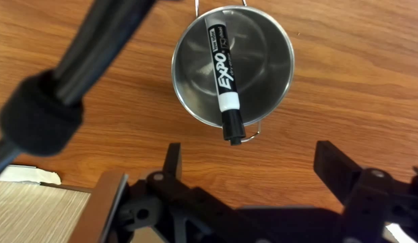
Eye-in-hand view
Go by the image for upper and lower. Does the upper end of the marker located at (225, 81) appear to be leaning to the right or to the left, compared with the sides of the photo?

Left.

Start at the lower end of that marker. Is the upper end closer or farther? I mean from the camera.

Farther.

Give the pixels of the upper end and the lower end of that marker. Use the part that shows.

(213, 12) and (236, 144)

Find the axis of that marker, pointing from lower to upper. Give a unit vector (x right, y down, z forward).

x=-0.15, y=-0.97, z=0.21

